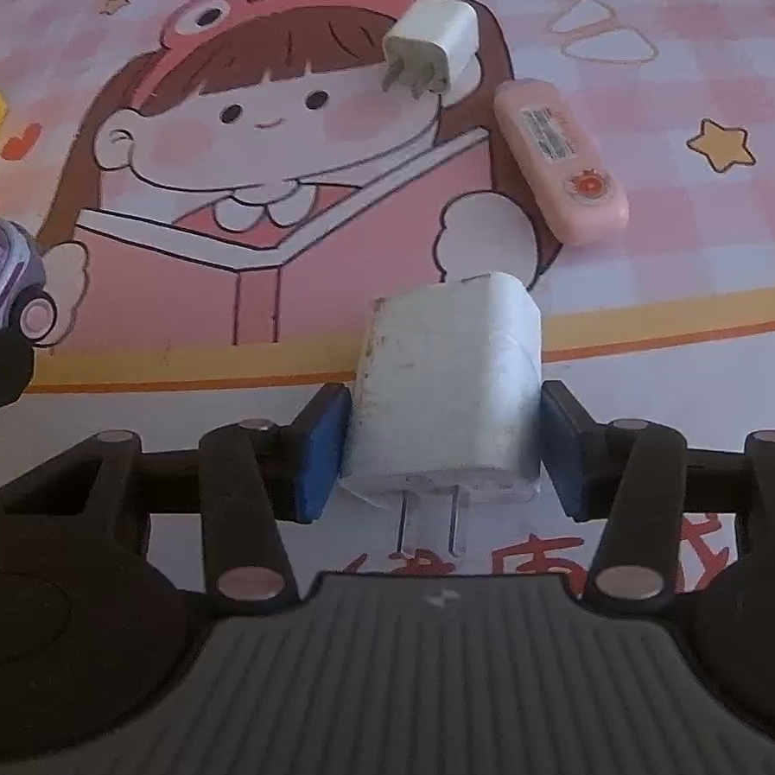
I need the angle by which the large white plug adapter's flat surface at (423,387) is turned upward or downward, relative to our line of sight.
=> 31° up
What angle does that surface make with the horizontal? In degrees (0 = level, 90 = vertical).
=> 18°
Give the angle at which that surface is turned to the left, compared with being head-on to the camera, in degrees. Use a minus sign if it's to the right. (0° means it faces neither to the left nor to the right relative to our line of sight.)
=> 25
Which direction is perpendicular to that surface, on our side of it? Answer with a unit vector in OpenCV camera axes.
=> x=-0.42, y=-0.48, z=-0.77
